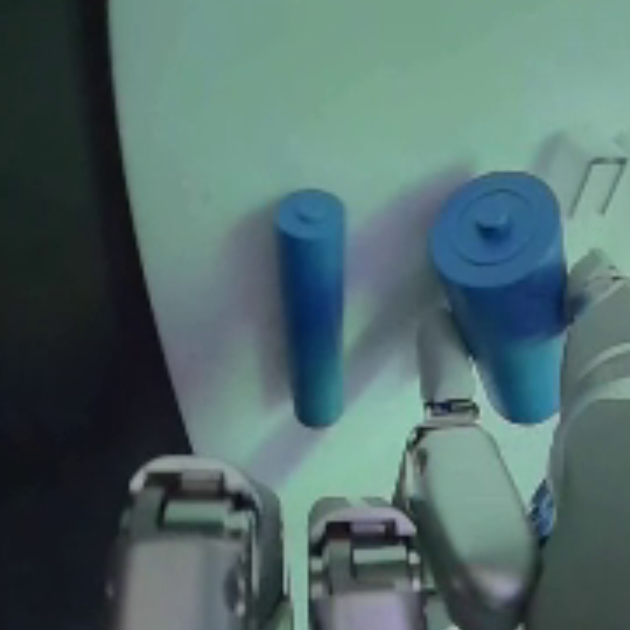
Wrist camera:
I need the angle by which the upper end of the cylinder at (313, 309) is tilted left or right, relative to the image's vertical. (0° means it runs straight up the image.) 1 degree left
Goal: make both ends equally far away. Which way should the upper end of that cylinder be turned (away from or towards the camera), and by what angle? Turn it 43 degrees away from the camera
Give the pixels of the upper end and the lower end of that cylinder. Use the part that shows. (314, 190) and (318, 426)
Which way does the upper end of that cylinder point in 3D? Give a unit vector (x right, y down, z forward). (-0.03, -0.75, -0.66)
